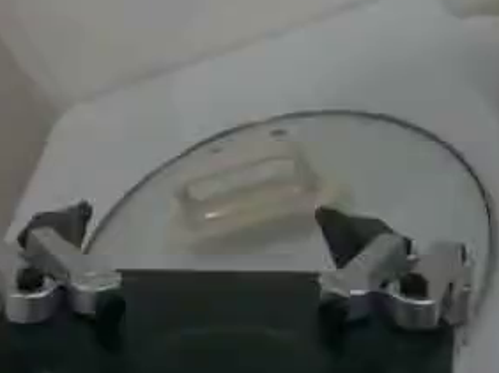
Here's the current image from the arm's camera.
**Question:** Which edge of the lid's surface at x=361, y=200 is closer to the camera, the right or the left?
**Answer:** Right.

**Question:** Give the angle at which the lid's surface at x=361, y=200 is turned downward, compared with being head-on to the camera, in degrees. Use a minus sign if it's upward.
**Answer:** -48

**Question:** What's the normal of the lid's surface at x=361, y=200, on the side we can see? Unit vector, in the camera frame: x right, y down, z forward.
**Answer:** (-0.31, -0.75, -0.59)

